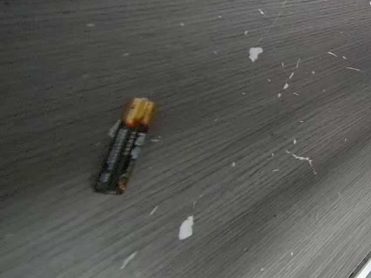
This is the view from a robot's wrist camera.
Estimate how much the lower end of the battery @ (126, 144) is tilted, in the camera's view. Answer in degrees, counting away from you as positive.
-5

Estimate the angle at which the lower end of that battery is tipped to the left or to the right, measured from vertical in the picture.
21 degrees to the left

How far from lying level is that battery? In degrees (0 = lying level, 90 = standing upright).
2 degrees

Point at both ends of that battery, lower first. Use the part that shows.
(108, 193) and (144, 98)

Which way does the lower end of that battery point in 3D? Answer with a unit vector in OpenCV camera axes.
[-0.24, 0.96, -0.11]

